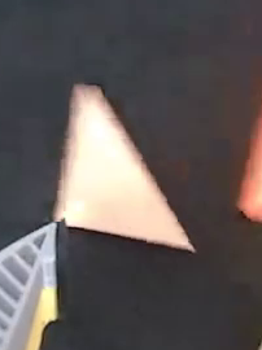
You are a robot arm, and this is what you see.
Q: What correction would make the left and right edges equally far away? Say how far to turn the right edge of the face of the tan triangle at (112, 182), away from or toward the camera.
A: Turn it 12° toward the camera.
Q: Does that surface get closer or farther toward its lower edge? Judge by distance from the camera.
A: Farther.
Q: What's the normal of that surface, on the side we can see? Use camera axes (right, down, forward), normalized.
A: [0.23, 0.18, -0.96]
